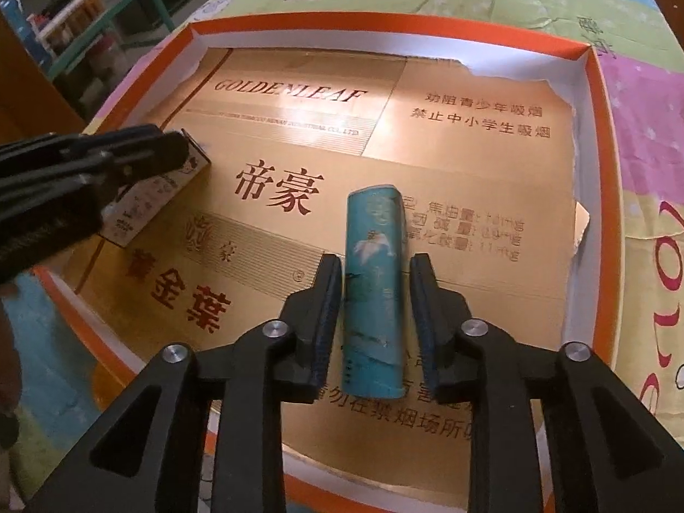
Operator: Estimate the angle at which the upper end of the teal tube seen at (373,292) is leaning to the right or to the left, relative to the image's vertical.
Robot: 1° right
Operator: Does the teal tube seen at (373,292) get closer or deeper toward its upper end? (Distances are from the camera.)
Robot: Deeper
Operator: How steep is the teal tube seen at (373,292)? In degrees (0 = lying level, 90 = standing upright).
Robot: 4°
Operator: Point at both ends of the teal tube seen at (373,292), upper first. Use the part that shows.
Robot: (374,185) and (371,398)
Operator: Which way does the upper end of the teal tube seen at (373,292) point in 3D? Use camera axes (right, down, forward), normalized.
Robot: (0.05, -0.96, 0.28)
